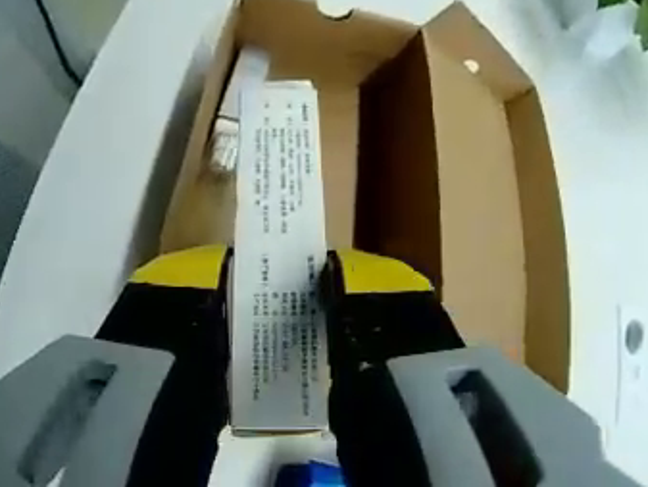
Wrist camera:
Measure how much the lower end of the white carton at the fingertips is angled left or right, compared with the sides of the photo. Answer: 0 deg
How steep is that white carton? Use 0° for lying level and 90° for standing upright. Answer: 1 deg
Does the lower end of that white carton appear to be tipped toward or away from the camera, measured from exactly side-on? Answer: toward the camera
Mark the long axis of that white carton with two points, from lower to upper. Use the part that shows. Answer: [277, 437] and [280, 55]
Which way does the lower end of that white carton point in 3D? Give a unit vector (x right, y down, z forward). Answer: x=0.04, y=0.97, z=-0.23
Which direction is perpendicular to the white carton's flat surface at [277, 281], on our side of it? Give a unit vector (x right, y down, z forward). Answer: x=0.19, y=-0.24, z=-0.95
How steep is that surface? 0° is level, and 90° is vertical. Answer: 5 deg
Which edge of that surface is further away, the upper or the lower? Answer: the upper edge
